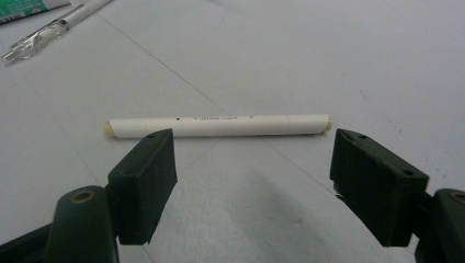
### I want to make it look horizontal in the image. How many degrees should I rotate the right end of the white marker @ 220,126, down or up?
0°

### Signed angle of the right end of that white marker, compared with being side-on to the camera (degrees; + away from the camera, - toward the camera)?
-3

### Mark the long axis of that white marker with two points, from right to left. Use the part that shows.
331,126 and 104,127

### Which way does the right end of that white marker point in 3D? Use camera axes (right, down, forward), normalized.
(1.00, 0.00, 0.00)

